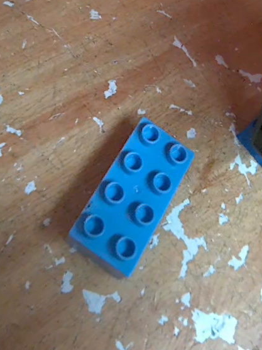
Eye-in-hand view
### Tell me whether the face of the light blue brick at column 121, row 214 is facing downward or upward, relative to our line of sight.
Up.

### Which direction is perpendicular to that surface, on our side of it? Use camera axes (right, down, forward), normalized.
x=0.22, y=-0.30, z=-0.93

